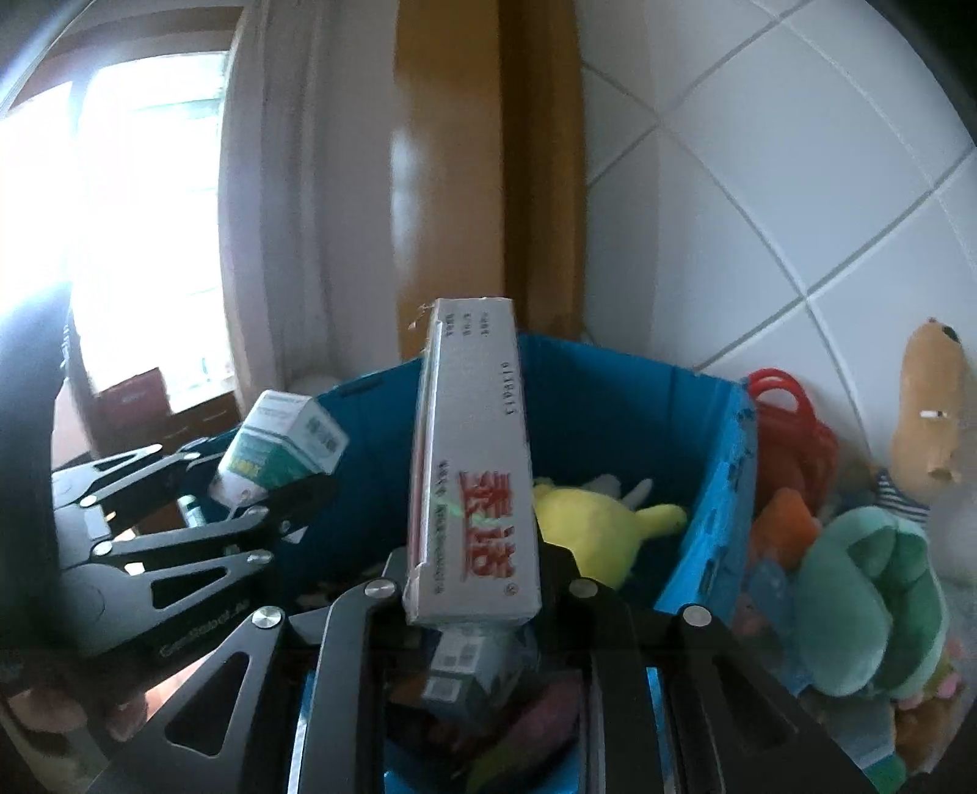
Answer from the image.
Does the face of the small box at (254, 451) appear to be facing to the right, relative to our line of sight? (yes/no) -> No.
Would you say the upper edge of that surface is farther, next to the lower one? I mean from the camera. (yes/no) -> Yes.
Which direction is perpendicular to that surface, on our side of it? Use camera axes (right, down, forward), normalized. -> (-0.23, -0.52, -0.82)
